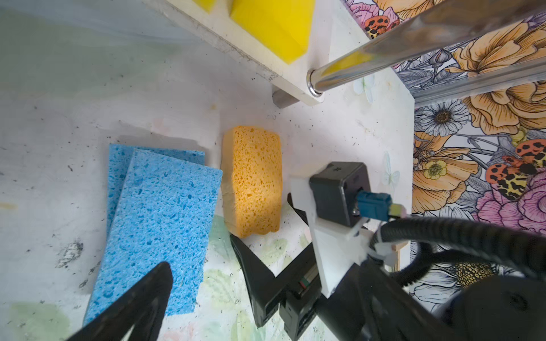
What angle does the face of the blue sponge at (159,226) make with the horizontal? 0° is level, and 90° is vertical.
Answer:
0°
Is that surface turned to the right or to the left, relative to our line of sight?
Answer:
To the right
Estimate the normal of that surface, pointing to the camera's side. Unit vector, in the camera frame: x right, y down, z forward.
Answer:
x=0.62, y=-0.03, z=-0.78
